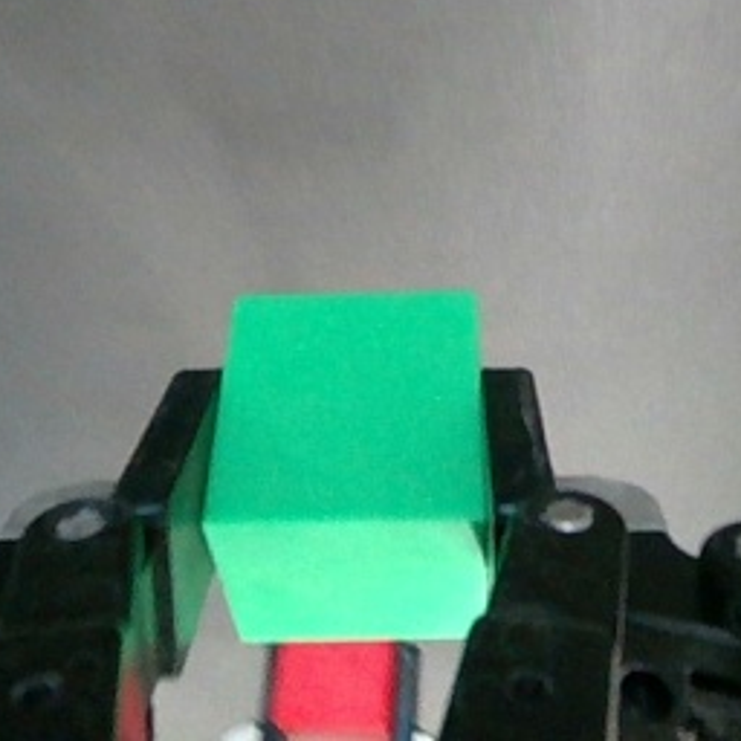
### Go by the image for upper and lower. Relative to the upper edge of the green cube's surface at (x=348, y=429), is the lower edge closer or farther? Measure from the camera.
closer

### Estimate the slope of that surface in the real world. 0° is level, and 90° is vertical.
87°

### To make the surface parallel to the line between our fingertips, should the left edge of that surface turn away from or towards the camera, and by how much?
0°

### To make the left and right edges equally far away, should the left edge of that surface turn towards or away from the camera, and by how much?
turn it towards the camera by 4°

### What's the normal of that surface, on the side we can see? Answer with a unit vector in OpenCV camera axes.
[-0.05, -0.60, -0.80]

